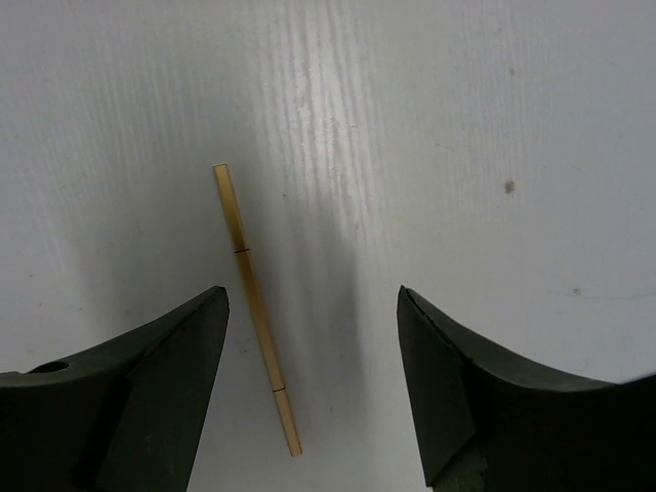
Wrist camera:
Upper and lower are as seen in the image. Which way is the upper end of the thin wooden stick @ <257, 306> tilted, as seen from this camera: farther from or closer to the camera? closer to the camera
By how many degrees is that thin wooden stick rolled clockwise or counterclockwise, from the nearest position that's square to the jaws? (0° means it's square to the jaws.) 16° counterclockwise
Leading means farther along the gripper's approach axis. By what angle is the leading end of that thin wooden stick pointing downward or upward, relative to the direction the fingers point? 51° upward
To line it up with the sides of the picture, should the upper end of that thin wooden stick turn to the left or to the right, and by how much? turn it 15° to the right
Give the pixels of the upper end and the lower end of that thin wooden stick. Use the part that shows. <219, 165> and <297, 455>
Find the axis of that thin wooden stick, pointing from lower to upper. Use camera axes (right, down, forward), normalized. (-0.21, -0.96, -0.18)
